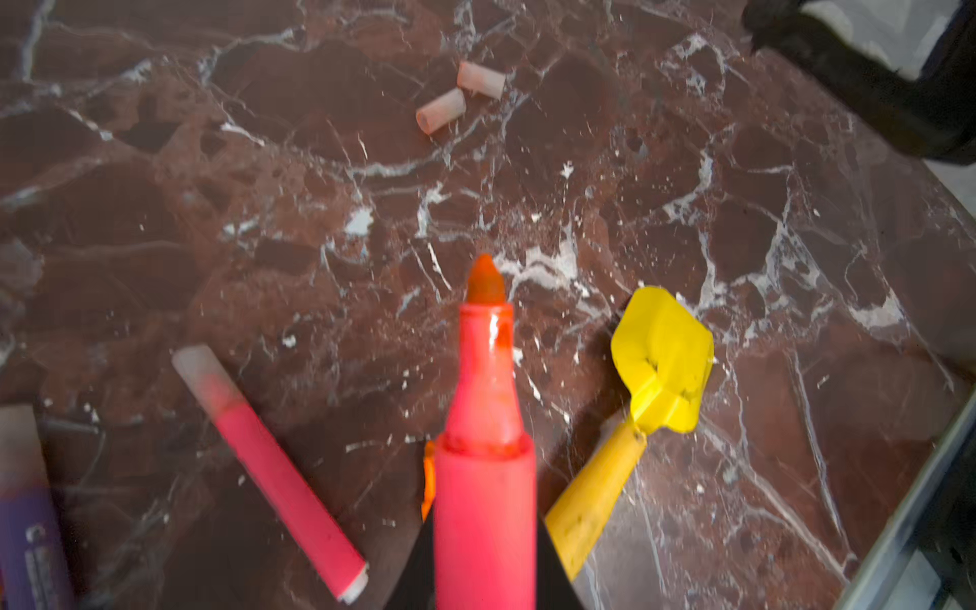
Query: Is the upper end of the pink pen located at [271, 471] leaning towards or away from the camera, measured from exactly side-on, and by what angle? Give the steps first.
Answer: Ends: upper [182, 348]; lower [360, 594]
Axis, lower to upper (right, down, forward): [-0.67, -0.74, 0.09]
Result: away from the camera by 9 degrees
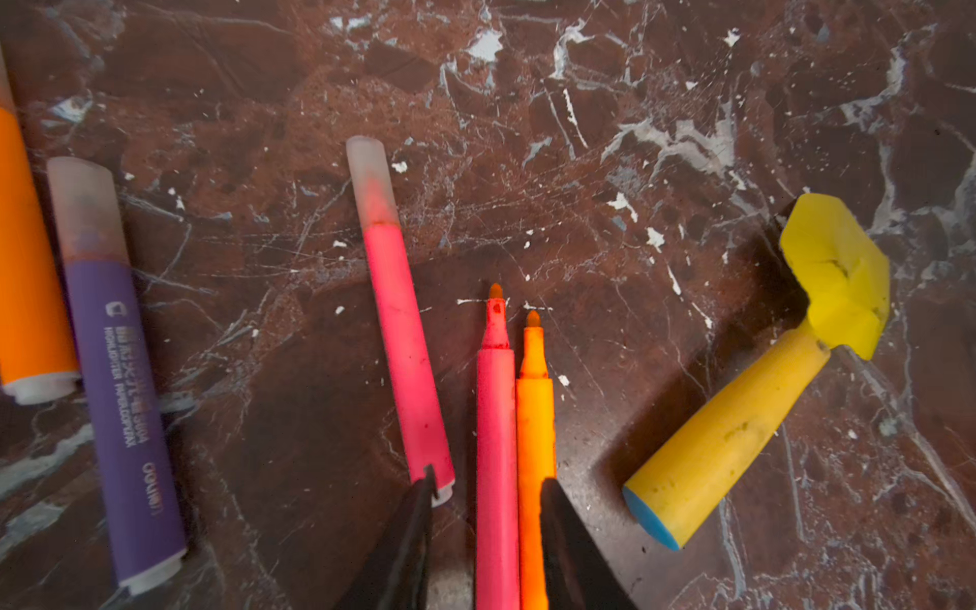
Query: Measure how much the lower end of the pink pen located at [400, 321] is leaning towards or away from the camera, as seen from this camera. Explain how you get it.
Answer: Ends: lower [438, 504]; upper [361, 135]
Axis, upper to lower (right, down, forward): [0.26, 0.95, -0.15]
Result: towards the camera by 12 degrees
